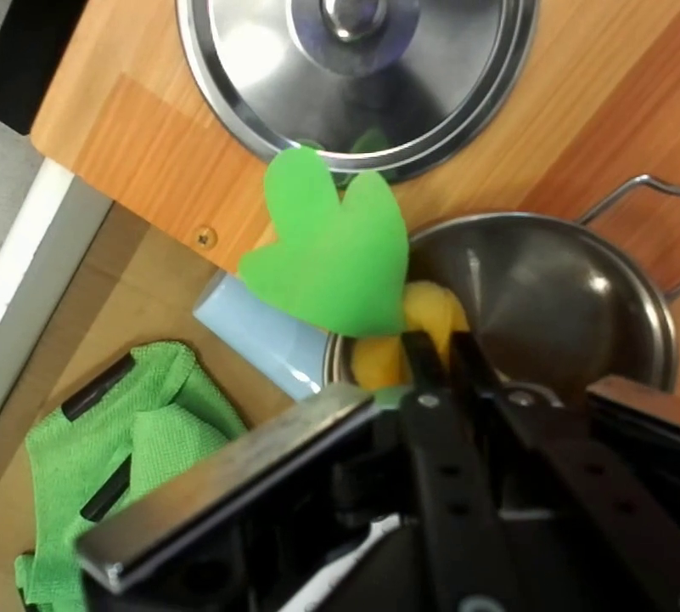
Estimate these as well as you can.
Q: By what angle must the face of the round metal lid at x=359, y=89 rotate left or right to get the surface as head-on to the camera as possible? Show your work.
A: Normal (right, down, forward): (-0.08, 0.38, -0.92)
Result: turn it 3 deg right
